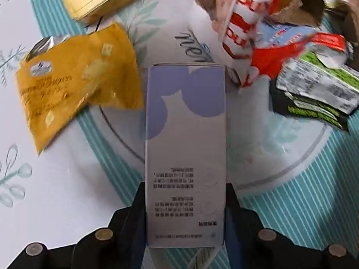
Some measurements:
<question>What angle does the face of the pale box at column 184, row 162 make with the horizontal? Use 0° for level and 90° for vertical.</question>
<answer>4°</answer>
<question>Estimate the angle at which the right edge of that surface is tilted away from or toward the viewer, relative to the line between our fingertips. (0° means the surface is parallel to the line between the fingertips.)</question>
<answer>away by 1°</answer>
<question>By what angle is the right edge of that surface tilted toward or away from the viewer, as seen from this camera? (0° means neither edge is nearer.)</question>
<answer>away by 1°</answer>
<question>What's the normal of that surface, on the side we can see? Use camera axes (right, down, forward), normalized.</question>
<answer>[0.00, -0.11, -0.99]</answer>
